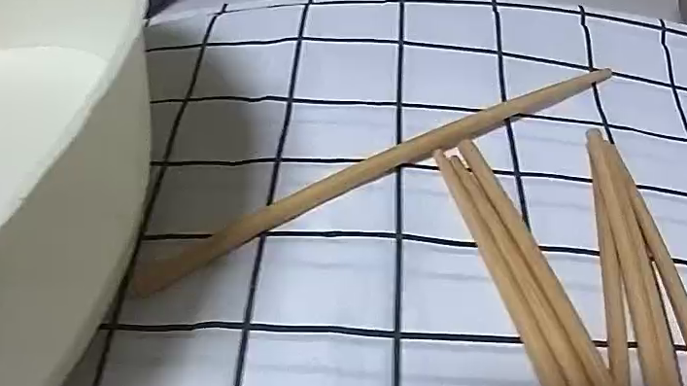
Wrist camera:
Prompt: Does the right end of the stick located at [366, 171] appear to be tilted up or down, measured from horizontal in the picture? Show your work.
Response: Ends: right [611, 73]; left [131, 292]
Result: up

